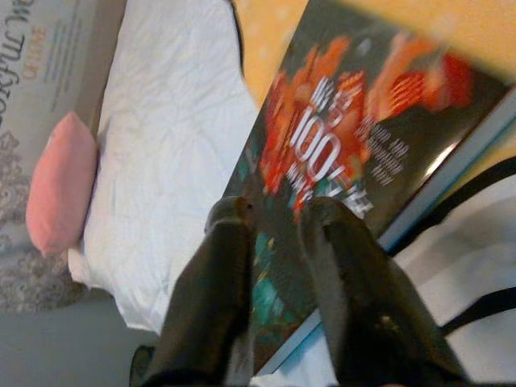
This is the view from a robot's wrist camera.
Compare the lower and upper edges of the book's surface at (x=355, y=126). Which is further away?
upper
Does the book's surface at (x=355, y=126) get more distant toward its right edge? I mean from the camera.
no
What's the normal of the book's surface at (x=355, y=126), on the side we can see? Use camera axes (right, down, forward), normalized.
[-0.87, -0.13, -0.47]
